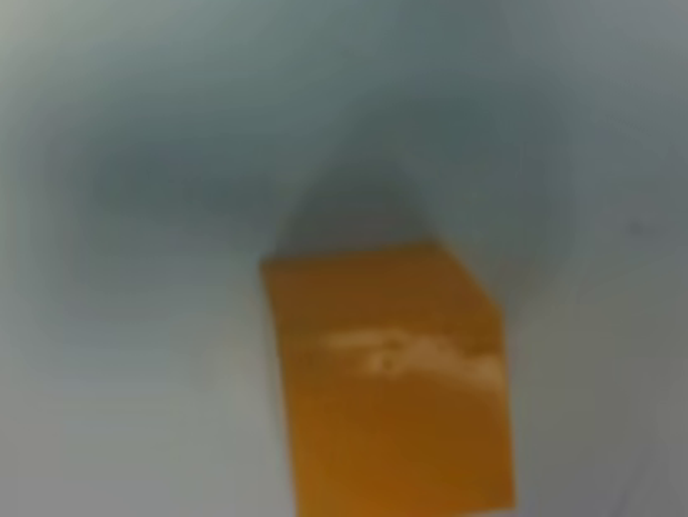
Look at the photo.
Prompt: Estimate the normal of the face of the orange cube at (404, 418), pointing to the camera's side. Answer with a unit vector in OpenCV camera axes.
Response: (0.19, 0.27, -0.94)

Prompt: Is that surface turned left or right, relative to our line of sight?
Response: Right

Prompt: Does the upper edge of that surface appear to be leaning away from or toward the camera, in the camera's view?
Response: Toward

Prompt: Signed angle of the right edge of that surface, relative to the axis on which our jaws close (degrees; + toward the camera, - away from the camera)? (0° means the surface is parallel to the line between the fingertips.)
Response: -7

